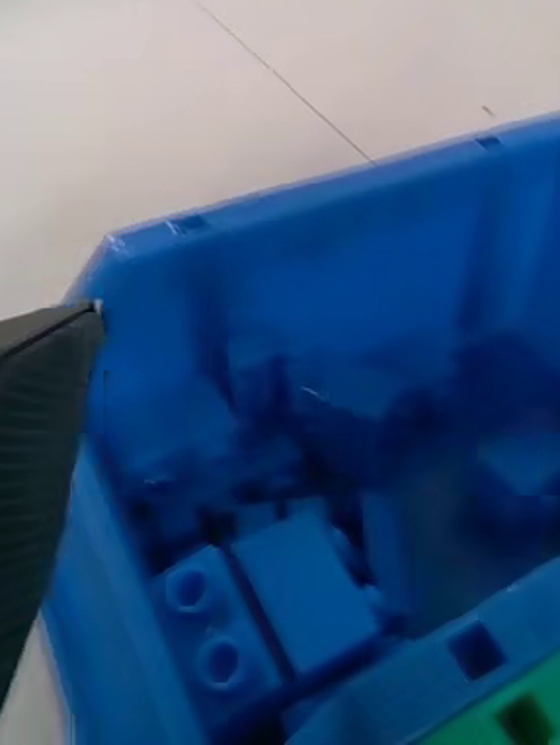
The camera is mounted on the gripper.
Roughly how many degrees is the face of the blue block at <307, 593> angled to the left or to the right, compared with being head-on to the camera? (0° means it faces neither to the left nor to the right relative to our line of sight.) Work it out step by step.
Normal (right, down, forward): x=0.07, y=-0.75, z=-0.66
Result: Right by 6°
